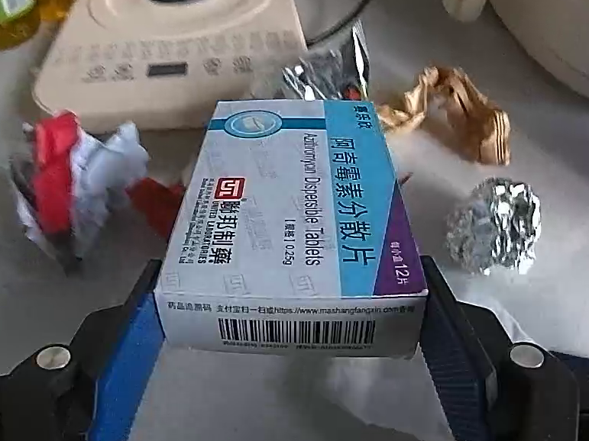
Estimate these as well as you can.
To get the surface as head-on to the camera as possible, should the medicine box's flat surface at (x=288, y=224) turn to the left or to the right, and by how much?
0 degrees.

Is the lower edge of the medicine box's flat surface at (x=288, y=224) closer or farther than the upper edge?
Closer.

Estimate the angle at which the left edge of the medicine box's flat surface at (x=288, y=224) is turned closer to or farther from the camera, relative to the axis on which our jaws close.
Farther from the camera by 1 degree.

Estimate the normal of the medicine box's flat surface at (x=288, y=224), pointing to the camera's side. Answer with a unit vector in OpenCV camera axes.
x=0.00, y=-0.75, z=-0.66

